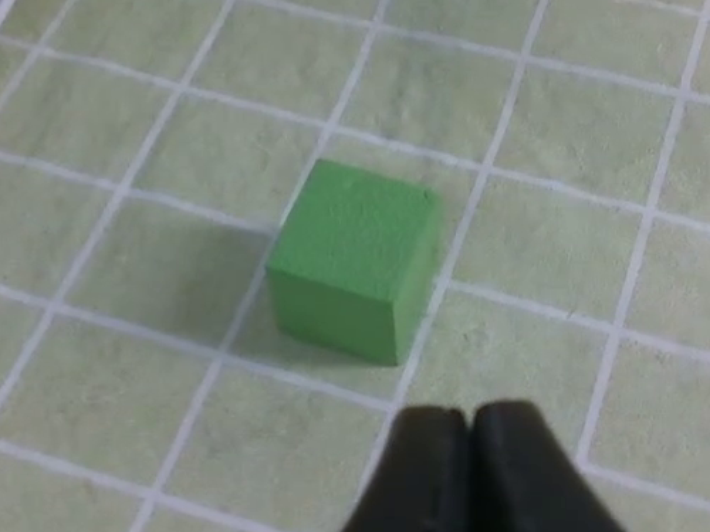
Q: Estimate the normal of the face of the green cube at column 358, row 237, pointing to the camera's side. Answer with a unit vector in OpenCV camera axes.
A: [-0.03, -0.52, -0.85]
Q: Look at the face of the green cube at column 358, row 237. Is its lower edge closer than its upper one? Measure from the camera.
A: Yes.
